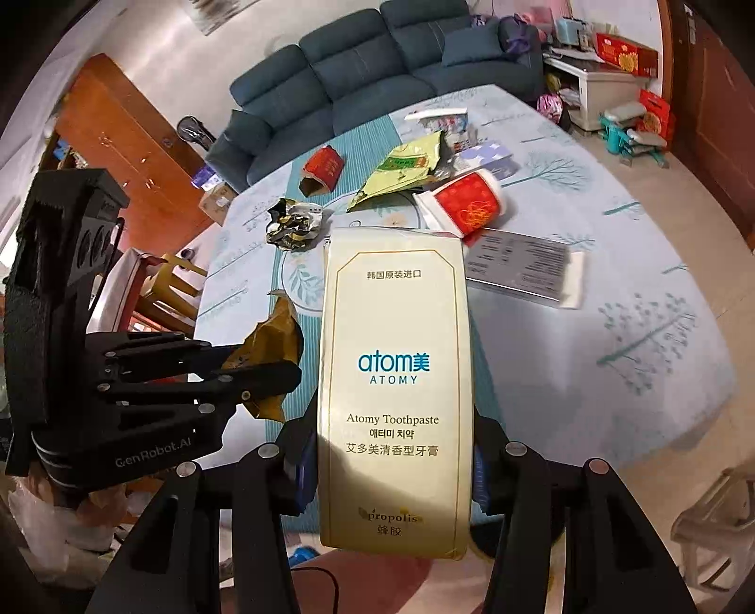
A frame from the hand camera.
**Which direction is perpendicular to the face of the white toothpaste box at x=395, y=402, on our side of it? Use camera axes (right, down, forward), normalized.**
[-0.18, -0.31, -0.93]

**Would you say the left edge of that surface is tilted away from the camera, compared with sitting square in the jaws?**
yep

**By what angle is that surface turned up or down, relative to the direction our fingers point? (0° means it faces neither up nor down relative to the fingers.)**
30 degrees up

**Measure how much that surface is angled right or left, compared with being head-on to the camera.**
7 degrees left

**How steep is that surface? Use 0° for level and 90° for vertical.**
17 degrees

